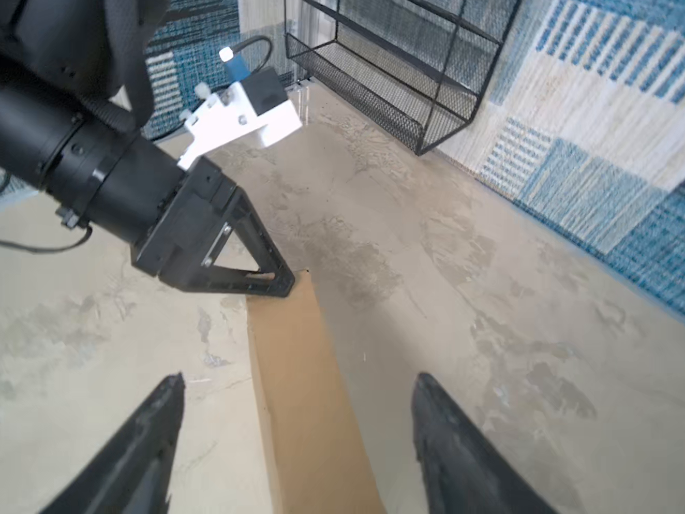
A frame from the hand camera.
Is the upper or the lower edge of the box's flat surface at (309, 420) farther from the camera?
Upper

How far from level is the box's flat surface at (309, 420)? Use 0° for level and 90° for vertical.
13°

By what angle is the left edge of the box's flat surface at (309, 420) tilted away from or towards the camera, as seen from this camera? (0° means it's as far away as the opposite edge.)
Towards by 16°

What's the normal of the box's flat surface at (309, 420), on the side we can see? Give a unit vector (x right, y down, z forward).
(0.33, -0.61, -0.72)

